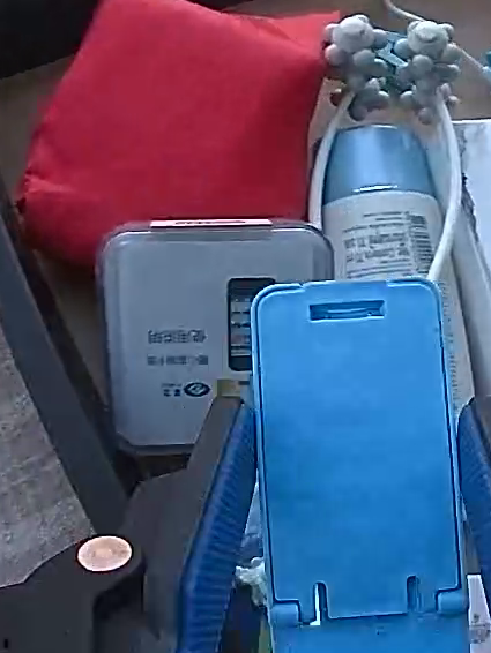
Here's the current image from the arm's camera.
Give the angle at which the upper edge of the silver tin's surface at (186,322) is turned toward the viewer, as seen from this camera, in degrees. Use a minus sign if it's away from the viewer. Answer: 12
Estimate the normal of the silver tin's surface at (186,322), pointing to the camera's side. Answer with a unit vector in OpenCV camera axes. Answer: x=0.09, y=0.21, z=-0.97
